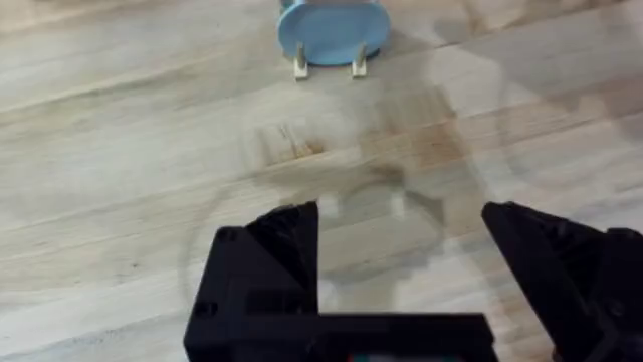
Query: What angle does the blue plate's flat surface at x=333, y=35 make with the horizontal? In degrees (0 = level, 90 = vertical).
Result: 79°
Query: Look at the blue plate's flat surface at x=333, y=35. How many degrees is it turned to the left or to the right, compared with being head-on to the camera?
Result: right by 4°
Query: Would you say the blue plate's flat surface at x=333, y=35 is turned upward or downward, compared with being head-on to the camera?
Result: down
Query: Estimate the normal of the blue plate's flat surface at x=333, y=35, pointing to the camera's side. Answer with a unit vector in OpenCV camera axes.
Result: [0.03, 0.97, -0.23]
